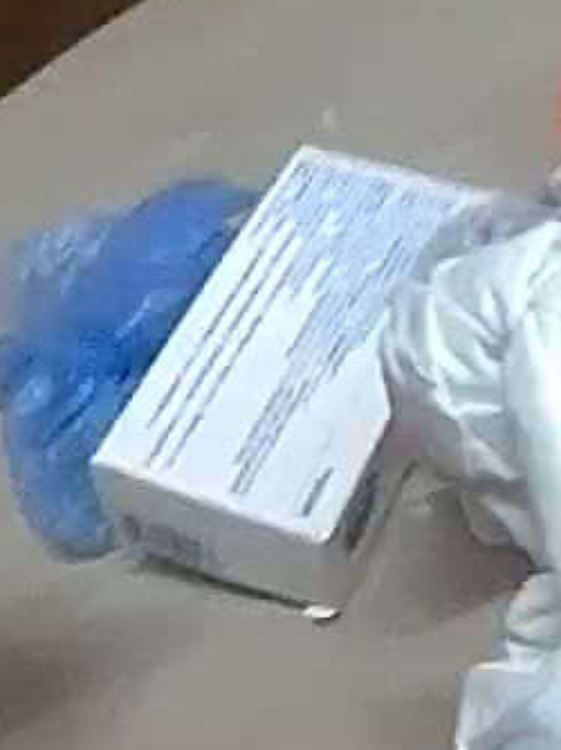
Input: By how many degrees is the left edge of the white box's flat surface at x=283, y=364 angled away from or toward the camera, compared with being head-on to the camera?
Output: Away by 12°
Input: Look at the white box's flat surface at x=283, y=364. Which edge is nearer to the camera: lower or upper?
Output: Lower
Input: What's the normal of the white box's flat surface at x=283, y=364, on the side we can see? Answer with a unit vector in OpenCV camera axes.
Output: (-0.16, -0.63, -0.76)
